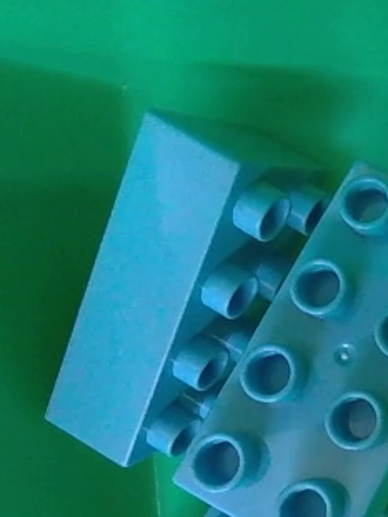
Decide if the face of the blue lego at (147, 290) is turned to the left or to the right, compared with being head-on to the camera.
left

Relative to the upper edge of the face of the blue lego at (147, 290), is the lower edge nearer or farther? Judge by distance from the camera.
farther

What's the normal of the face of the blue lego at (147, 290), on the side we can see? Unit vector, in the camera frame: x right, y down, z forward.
[-0.53, 0.08, -0.84]

